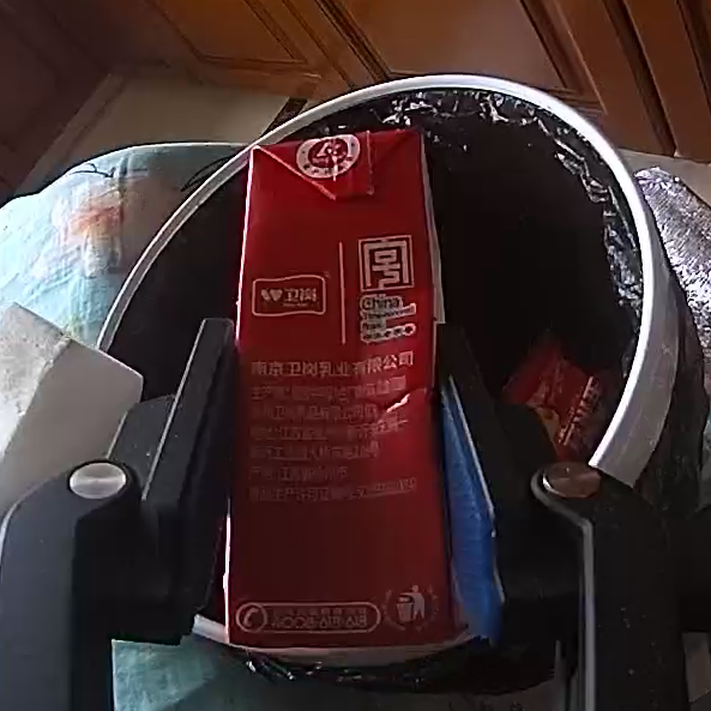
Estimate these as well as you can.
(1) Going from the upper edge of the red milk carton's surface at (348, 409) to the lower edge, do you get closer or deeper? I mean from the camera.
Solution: Closer
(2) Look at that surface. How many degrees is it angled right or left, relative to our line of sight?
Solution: 5° left
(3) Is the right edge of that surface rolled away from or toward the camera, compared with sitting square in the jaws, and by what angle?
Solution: 7° toward the camera
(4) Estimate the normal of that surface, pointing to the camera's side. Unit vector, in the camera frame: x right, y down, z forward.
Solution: (-0.08, -0.28, -0.96)
